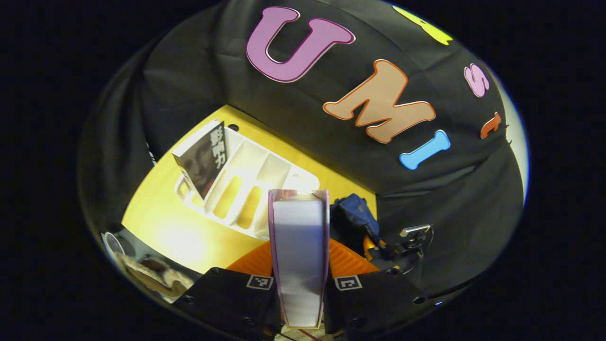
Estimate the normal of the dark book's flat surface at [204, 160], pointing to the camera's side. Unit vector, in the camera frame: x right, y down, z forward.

[0.94, 0.34, 0.06]

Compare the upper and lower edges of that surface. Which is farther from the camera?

the lower edge

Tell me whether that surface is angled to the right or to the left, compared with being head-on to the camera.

to the right

